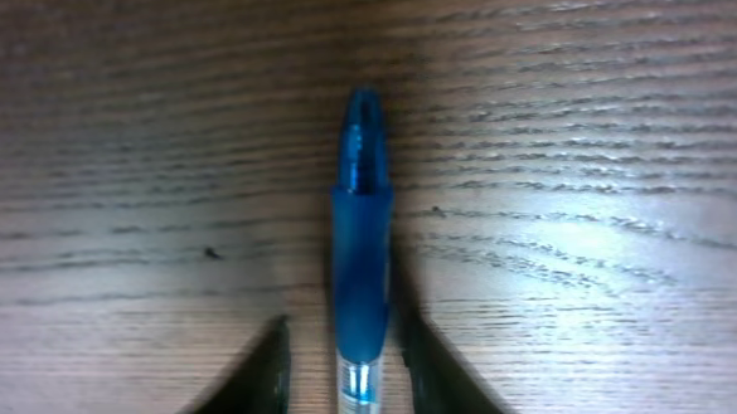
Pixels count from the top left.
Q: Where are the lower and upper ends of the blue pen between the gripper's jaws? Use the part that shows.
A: 359,413 and 363,90
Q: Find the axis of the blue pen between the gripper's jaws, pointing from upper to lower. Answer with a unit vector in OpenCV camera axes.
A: x=-0.02, y=0.91, z=0.42
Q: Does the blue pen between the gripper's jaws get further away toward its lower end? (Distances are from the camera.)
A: yes
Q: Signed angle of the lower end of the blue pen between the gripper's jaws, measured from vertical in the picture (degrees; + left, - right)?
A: 1
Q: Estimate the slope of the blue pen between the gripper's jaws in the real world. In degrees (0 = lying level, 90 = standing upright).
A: 5°
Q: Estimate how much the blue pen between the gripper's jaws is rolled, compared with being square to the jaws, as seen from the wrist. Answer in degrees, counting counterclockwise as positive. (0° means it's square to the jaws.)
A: 0
